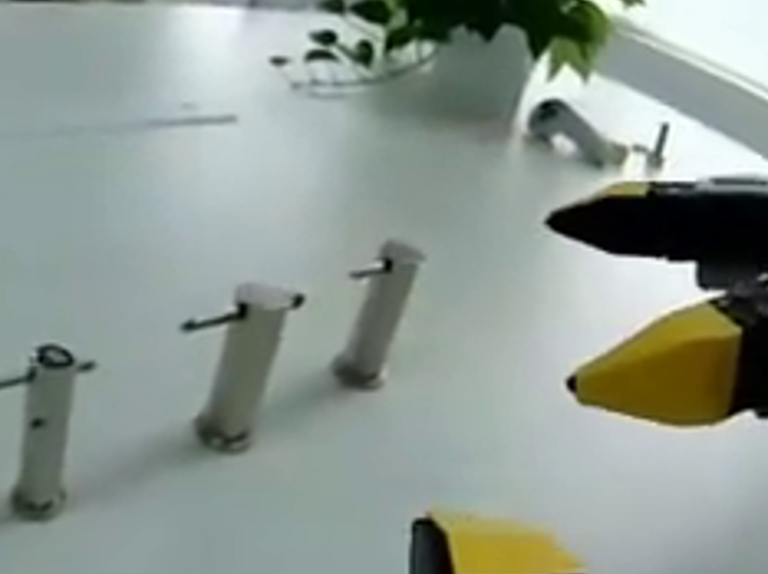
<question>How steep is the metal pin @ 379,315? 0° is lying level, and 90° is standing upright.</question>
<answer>88 degrees</answer>
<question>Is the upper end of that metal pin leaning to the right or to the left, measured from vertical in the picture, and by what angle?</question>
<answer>to the right by 19 degrees</answer>
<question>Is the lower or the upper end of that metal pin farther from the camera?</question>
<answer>the lower end</answer>
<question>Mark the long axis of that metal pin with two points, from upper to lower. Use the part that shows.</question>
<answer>403,243 and 353,386</answer>
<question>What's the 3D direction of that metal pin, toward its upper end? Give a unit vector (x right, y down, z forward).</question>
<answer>x=0.30, y=-0.87, z=-0.40</answer>
